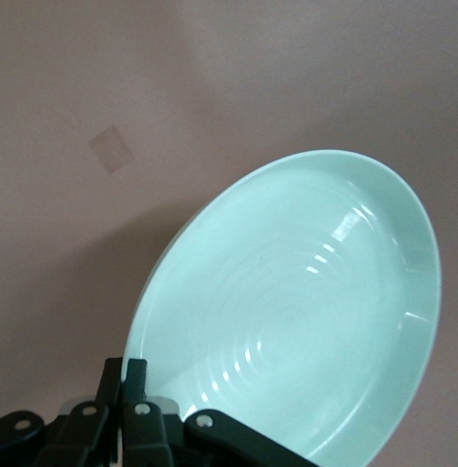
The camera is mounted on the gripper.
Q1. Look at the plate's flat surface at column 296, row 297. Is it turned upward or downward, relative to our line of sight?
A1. down

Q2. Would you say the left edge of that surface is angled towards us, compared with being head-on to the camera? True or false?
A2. true

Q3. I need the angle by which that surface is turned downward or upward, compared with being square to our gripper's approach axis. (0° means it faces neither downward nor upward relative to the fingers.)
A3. down by 9 degrees

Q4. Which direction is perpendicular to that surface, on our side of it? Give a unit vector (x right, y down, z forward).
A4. [0.51, 0.21, -0.83]

